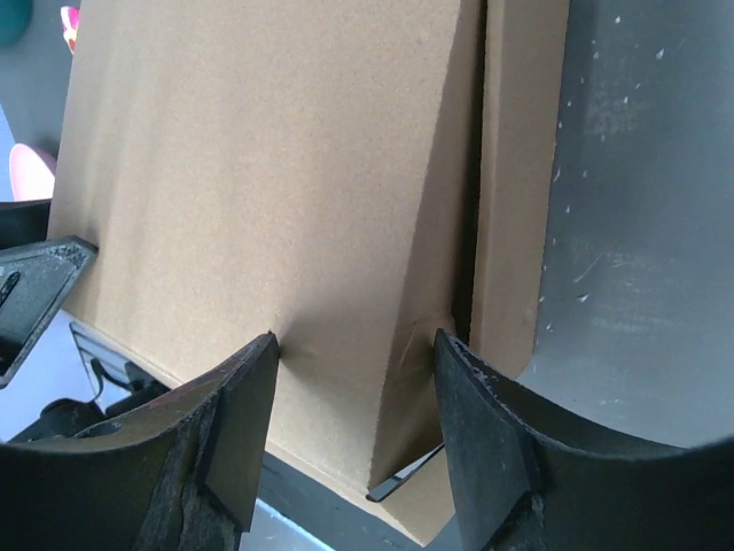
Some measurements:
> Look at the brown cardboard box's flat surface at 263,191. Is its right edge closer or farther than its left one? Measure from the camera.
closer
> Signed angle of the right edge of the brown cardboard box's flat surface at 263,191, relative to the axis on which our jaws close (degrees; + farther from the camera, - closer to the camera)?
-35
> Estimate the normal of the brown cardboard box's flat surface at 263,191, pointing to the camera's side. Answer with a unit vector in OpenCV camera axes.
(-0.57, -0.02, -0.82)
